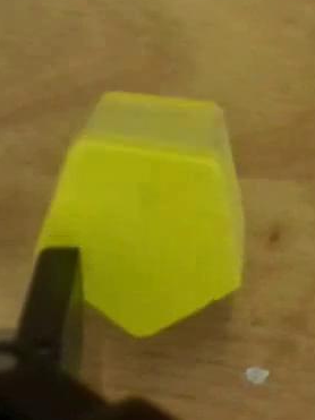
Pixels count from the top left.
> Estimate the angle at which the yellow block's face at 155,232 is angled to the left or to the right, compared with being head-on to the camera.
4° left.
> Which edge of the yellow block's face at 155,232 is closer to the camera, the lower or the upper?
Upper.
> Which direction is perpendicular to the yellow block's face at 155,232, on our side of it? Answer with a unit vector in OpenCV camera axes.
x=-0.05, y=0.44, z=-0.90
